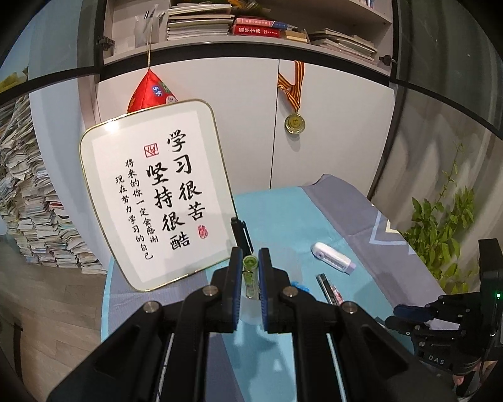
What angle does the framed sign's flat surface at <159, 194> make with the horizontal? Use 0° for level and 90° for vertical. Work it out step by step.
Normal (right, down, forward): x=0.49, y=0.14, z=-0.86
Up: x=0.02, y=-0.79, z=-0.62
Result: 64°
